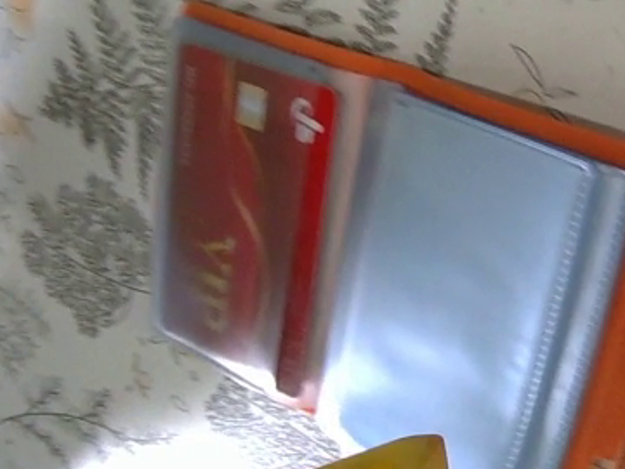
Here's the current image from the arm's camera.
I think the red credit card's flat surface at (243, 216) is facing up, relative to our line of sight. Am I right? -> no
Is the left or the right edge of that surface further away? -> left
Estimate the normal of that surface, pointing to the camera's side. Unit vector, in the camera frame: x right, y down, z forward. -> (-0.68, 0.20, -0.70)
